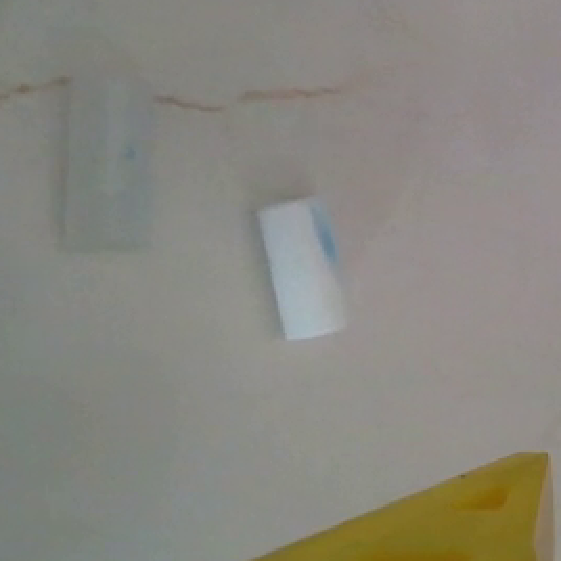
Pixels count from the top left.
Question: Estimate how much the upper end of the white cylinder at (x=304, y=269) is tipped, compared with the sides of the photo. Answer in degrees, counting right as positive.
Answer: -14

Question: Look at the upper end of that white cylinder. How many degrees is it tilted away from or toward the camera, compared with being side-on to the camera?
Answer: Toward by 3 deg.

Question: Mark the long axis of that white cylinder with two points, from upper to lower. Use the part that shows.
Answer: (x=287, y=202) and (x=321, y=336)

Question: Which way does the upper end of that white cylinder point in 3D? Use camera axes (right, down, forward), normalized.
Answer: x=-0.24, y=-0.97, z=-0.06

